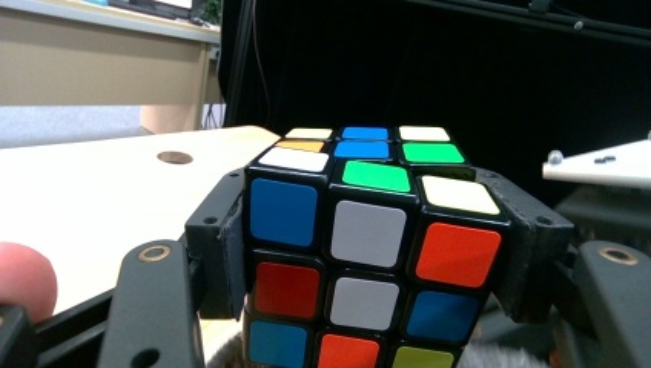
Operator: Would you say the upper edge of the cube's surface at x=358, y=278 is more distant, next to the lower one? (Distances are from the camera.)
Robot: No
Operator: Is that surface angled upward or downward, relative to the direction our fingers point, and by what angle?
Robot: 1° up
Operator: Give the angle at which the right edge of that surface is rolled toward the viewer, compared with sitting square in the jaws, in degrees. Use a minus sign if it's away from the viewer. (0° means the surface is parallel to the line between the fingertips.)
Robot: 7
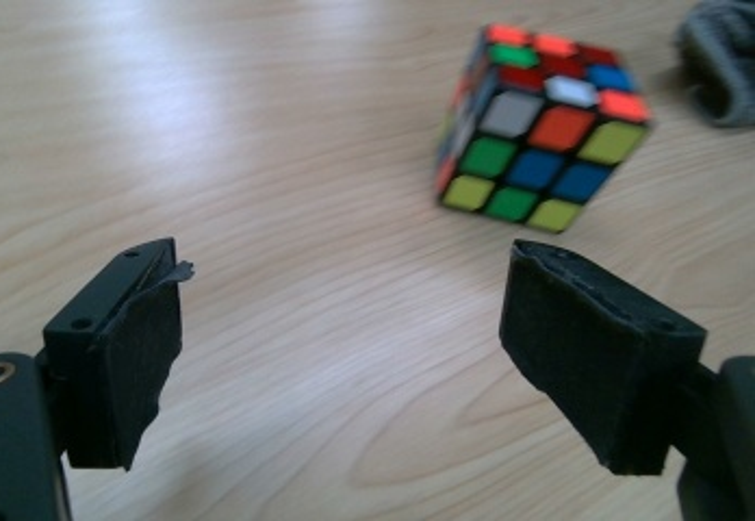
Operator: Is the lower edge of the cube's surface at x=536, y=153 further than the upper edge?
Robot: Yes
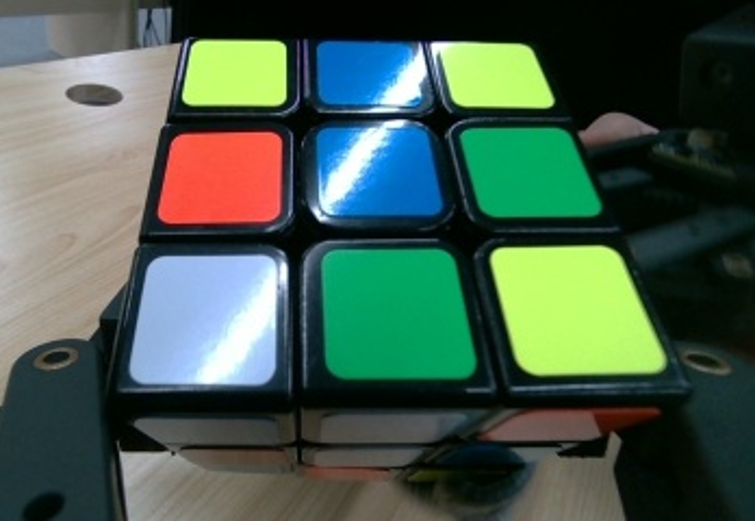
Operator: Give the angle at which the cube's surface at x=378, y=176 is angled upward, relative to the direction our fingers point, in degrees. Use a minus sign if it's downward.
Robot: 45
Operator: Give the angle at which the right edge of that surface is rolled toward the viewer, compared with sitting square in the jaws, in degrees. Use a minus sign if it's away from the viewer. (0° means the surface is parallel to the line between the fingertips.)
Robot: 4
